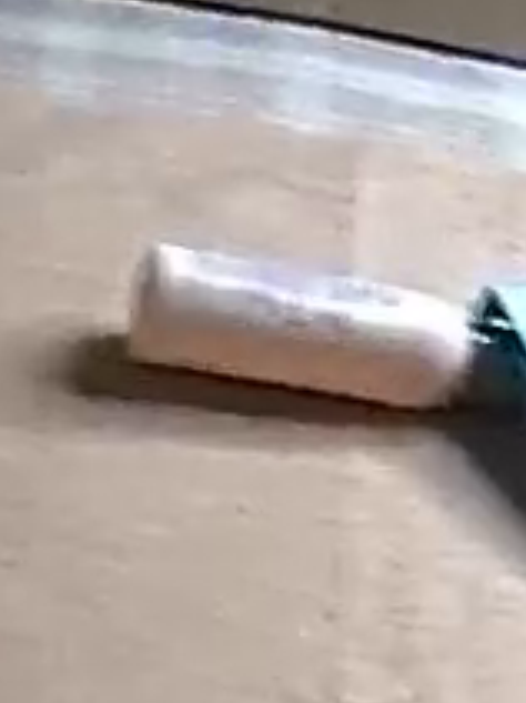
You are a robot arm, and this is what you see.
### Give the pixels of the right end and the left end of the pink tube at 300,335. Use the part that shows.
479,371 and 120,302

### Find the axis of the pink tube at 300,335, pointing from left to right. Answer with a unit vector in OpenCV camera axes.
(0.97, 0.18, 0.16)

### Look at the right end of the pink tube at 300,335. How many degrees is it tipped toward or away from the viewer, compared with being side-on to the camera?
10° away

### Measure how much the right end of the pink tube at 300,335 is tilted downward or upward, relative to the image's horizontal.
11° down

